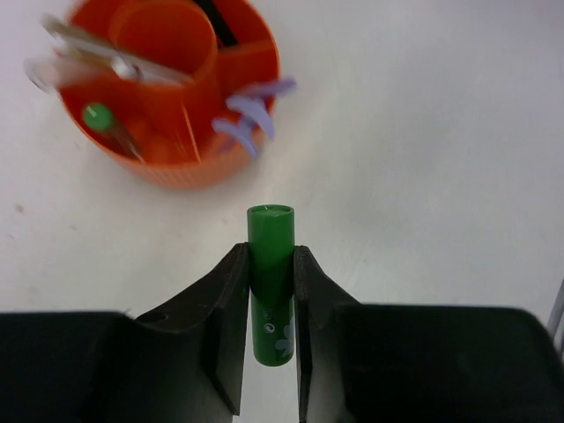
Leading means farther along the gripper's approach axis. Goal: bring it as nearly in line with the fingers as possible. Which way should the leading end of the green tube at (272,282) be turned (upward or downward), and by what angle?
Turn it downward by 52°
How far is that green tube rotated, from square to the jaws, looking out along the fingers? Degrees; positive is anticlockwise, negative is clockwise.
0
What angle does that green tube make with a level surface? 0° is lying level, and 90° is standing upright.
22°
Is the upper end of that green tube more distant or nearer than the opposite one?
Nearer
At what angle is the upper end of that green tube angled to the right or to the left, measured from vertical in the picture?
To the left by 1°
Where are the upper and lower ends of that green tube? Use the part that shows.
(270,205) and (273,366)
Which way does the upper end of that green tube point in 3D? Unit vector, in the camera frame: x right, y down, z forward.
x=-0.01, y=-0.98, z=-0.21
